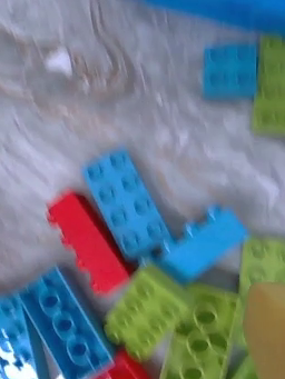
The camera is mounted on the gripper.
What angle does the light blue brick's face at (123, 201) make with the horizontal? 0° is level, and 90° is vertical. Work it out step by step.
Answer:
Normal (right, down, forward): (-0.09, -0.10, -0.99)
Up: (-0.10, -0.08, -0.99)
Result: 1°
